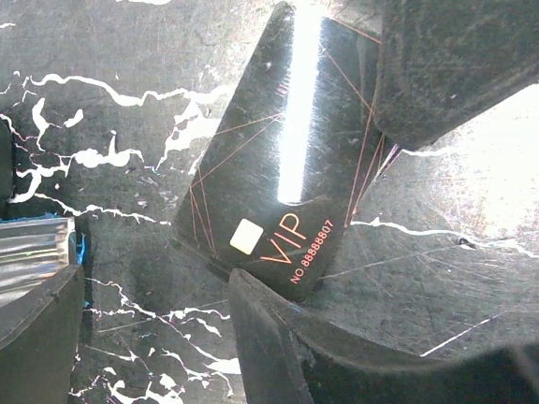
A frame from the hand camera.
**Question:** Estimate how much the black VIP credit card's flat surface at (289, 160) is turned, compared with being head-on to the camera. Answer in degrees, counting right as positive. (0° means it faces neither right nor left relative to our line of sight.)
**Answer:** -7

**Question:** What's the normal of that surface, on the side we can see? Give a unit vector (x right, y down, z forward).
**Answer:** x=-0.16, y=0.04, z=-0.99

